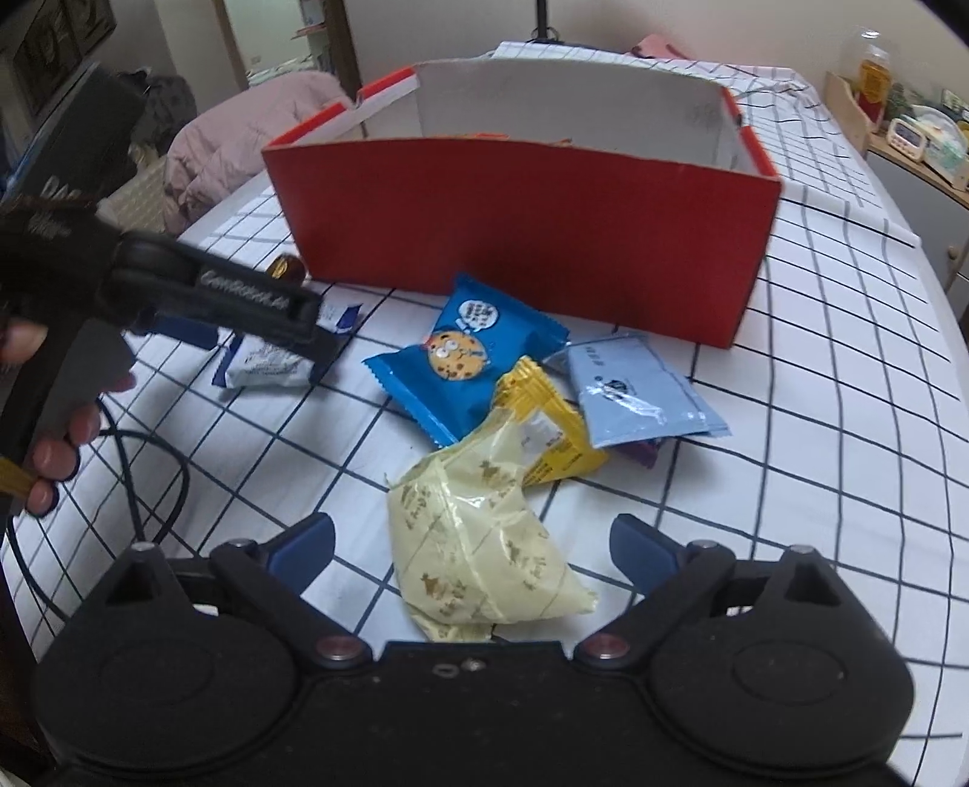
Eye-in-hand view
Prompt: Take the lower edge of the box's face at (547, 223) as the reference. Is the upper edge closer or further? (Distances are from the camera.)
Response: closer

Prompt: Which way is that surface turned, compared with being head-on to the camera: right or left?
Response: left

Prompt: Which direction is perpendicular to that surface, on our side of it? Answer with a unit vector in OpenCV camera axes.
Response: x=-0.32, y=0.81, z=-0.50

